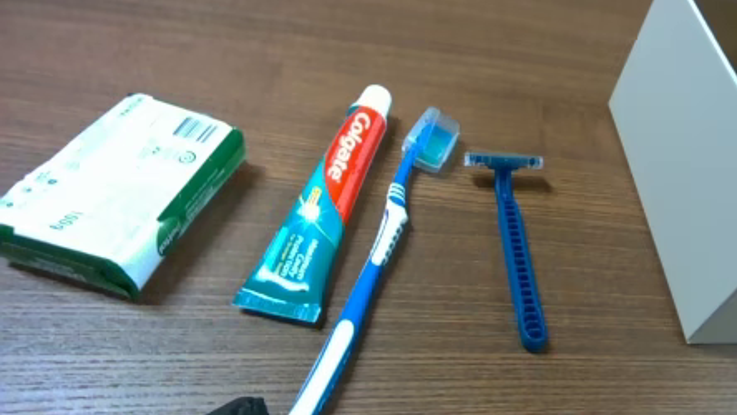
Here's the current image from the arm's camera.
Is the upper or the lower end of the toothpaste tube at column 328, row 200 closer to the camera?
lower

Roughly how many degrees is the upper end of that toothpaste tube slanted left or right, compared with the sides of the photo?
right by 26 deg

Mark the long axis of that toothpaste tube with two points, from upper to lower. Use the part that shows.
column 384, row 87 and column 270, row 318

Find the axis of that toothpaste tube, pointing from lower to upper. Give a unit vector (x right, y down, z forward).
(0.33, -0.78, 0.54)

